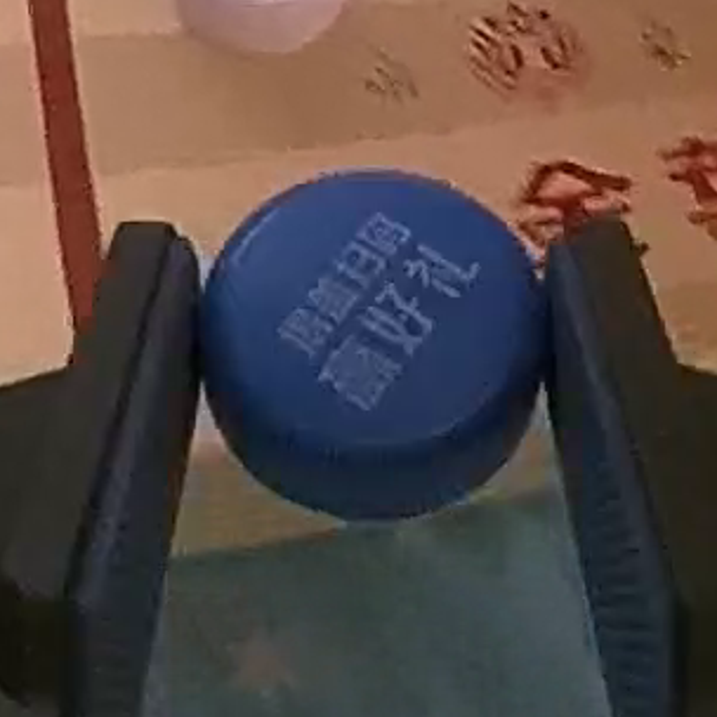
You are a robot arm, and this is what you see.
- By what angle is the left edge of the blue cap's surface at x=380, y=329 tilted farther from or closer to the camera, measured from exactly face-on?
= 0 degrees
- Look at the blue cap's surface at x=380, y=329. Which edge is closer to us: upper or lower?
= the lower edge
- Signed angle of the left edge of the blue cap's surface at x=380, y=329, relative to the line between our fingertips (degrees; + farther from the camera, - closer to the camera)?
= 1
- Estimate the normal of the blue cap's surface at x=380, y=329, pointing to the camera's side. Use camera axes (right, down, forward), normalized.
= (-0.02, -0.38, -0.93)
